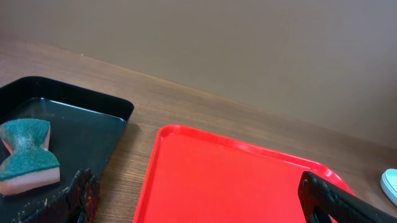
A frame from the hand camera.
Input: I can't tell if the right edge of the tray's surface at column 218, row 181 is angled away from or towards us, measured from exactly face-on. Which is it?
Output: away
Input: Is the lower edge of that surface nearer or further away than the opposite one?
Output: nearer
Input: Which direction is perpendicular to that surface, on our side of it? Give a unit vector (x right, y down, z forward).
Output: [0.32, -0.81, -0.49]
